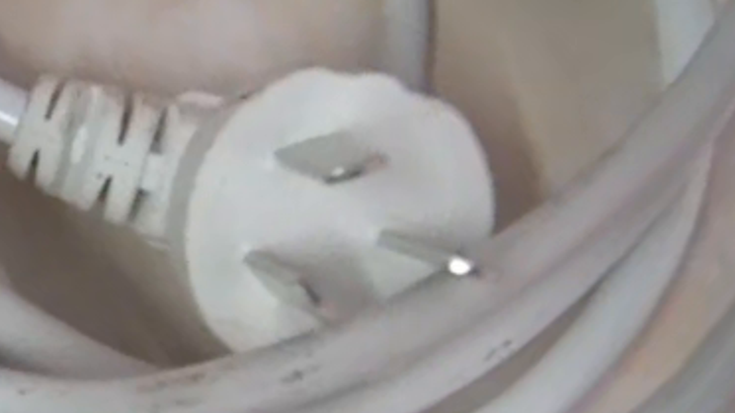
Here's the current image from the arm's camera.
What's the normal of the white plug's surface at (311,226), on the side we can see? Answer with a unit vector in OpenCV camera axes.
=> (0.35, 0.09, -0.93)
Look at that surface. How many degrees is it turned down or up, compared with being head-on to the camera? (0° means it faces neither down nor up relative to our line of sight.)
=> Down by 6 deg
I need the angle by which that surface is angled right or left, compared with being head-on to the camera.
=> Right by 18 deg
